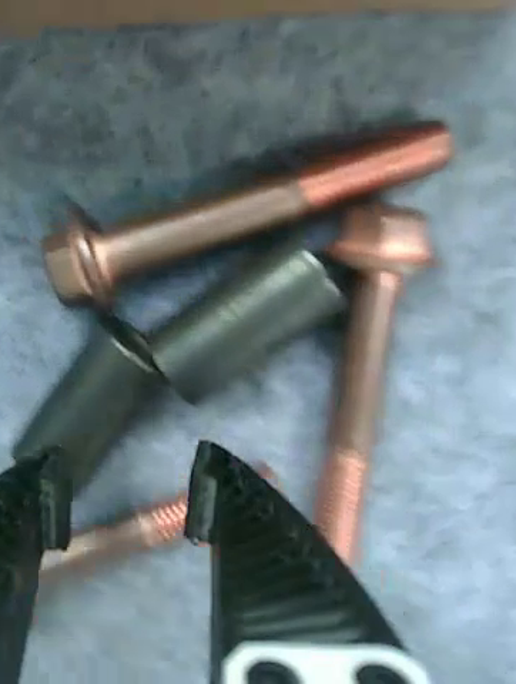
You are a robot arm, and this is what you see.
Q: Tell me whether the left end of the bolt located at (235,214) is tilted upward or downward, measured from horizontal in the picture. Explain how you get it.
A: Ends: left (49,278); right (451,140)
Result: down
